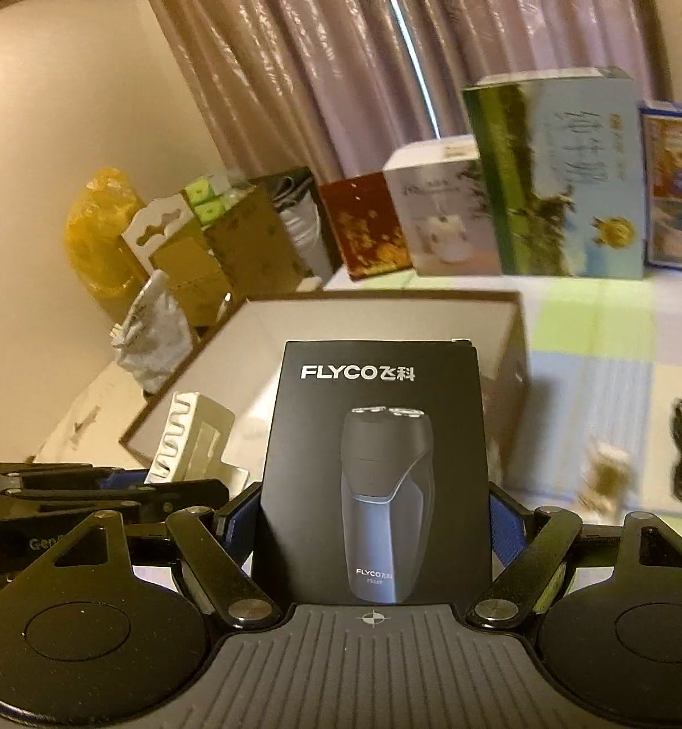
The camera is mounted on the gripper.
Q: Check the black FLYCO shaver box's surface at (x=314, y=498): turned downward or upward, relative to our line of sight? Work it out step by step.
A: Normal (right, down, forward): x=-0.11, y=-0.56, z=-0.82
Result: Up
